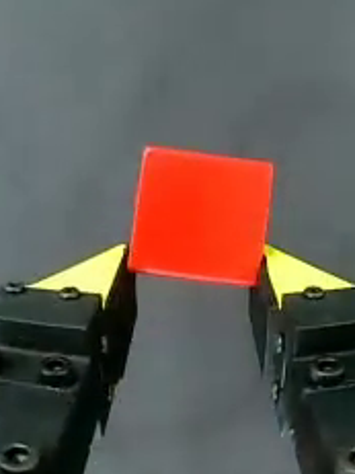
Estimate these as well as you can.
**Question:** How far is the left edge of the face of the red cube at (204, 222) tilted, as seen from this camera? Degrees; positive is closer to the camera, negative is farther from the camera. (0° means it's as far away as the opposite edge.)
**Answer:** 4

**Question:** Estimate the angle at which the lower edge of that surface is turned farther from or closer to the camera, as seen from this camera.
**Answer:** farther from the camera by 2 deg

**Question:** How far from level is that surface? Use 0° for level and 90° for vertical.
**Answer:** 4 deg

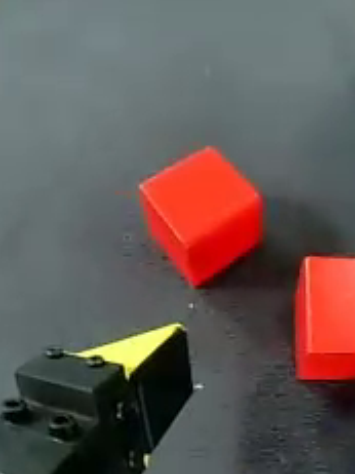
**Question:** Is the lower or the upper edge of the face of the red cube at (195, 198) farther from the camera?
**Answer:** the upper edge

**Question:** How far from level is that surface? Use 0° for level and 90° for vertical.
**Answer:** 4 deg

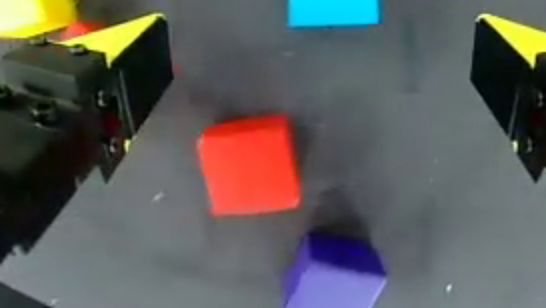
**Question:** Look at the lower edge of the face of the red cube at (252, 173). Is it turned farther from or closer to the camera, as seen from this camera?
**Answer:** farther from the camera

